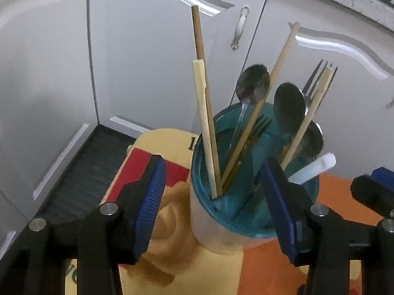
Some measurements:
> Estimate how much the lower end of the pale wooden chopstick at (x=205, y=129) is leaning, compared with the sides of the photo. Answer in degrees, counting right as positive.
8
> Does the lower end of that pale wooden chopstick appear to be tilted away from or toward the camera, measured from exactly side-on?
away from the camera
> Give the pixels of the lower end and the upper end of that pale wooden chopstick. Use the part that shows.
(x=215, y=198) and (x=196, y=59)
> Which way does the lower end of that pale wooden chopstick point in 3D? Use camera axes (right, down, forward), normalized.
[0.13, 0.79, 0.60]
